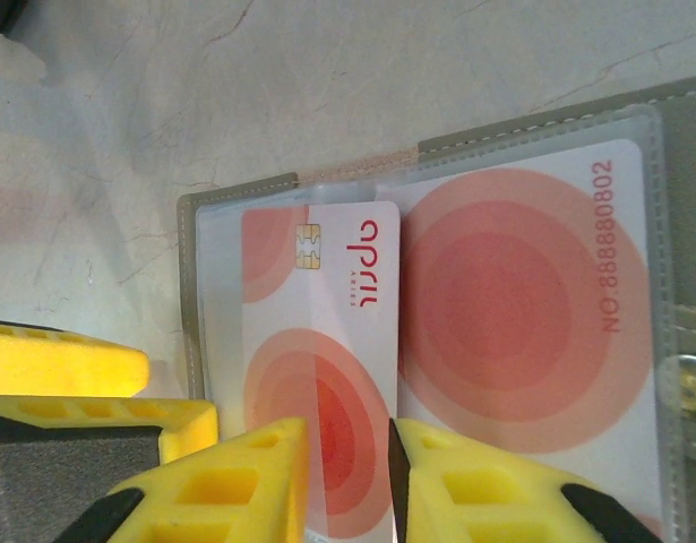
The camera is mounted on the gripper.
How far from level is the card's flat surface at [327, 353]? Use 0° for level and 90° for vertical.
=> 1°
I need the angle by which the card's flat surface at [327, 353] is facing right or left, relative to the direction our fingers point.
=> 42° left
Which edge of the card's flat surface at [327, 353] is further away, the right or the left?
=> left
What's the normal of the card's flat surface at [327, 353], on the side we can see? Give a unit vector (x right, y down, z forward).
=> x=-0.64, y=0.05, z=-0.77
